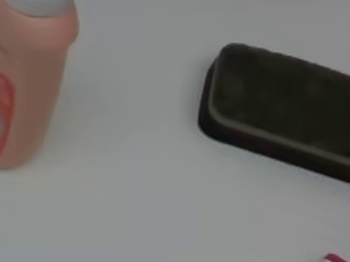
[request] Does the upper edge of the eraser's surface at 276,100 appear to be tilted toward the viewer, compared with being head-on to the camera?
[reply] Nope.
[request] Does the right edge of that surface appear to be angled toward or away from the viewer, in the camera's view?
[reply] Away.
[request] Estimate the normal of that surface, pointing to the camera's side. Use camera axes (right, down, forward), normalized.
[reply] (0.28, -0.52, -0.81)
